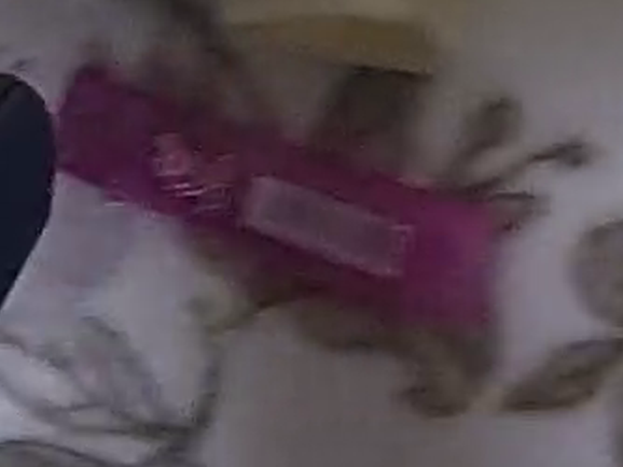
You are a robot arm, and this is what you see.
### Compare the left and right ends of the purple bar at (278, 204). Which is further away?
left

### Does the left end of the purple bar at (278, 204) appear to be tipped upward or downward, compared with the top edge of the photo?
up

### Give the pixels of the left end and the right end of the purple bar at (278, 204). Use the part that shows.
(57, 104) and (504, 290)

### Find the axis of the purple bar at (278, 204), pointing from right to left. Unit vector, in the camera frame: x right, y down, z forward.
[-0.85, -0.35, 0.39]

